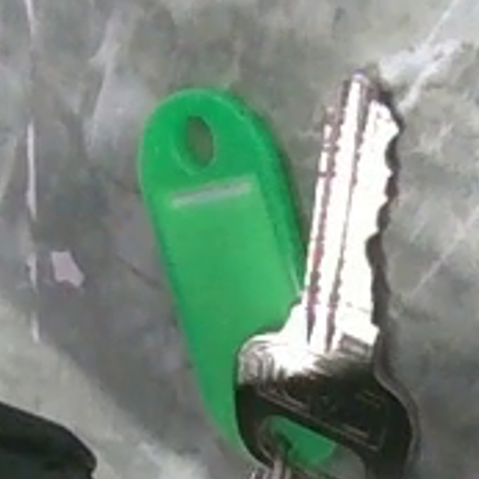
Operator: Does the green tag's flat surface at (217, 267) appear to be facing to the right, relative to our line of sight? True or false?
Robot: false
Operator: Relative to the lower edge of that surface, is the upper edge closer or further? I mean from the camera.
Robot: closer
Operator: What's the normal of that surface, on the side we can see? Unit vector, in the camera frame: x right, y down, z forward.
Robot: (-0.64, 0.35, -0.69)
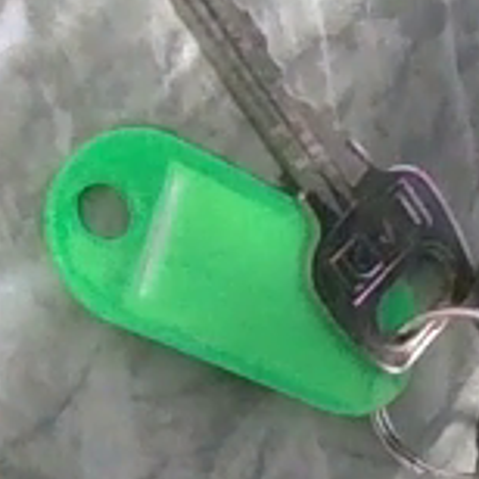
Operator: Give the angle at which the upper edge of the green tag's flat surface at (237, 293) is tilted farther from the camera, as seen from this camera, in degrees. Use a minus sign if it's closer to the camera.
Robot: 1
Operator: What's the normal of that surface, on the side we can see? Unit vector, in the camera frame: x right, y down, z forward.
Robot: (0.50, -0.04, -0.87)
